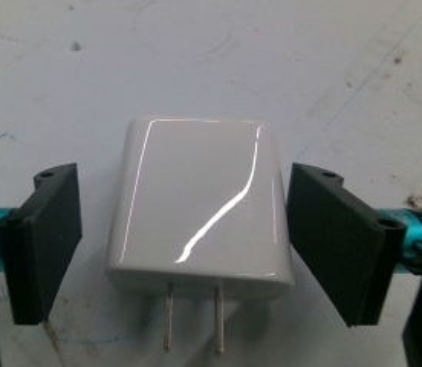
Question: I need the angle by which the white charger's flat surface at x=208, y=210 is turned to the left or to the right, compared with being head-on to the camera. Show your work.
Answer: Normal (right, down, forward): (0.13, -0.48, -0.87)
Result: 8° to the right

